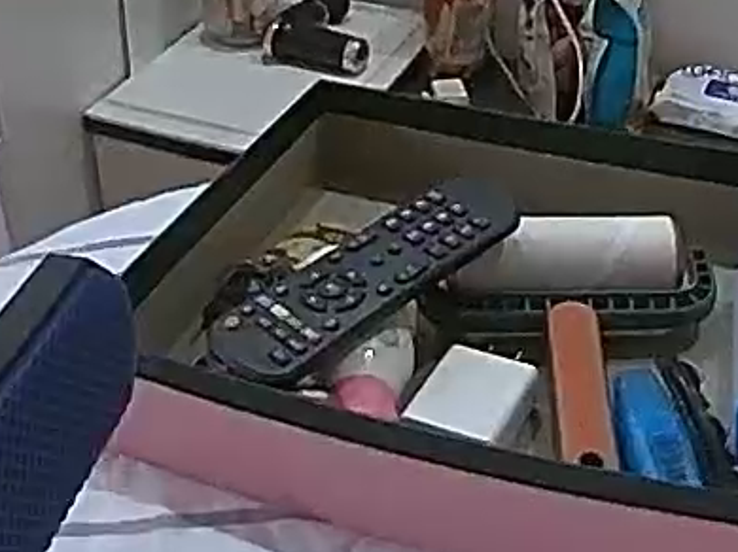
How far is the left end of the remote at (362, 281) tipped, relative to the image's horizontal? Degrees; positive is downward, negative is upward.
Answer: 33
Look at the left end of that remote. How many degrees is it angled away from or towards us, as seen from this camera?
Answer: 29° towards us
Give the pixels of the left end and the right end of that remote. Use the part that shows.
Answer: (220, 373) and (503, 187)
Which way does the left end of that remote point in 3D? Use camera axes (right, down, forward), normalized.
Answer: [-0.73, 0.48, -0.49]
